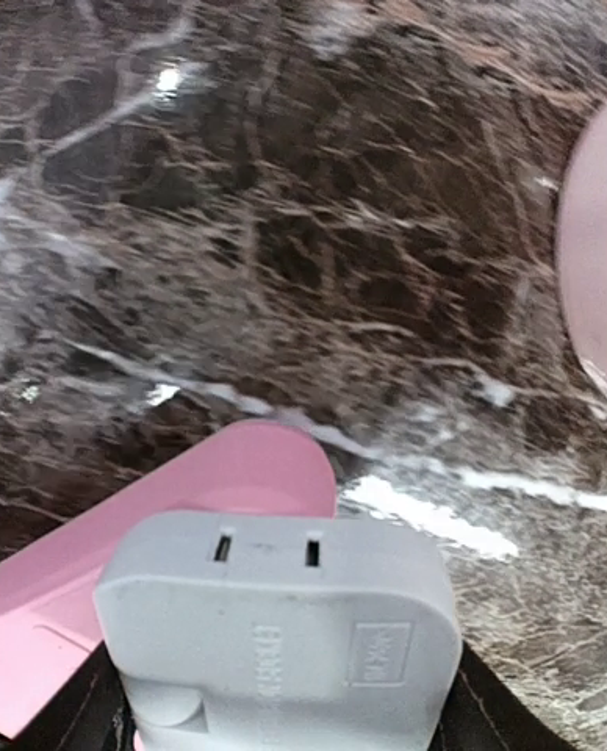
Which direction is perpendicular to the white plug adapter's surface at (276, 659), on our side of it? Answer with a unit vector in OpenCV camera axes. [-0.06, 0.32, -0.95]
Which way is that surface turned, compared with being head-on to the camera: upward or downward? down
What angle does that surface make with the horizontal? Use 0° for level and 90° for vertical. 2 degrees
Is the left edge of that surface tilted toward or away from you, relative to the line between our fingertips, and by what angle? away by 7 degrees
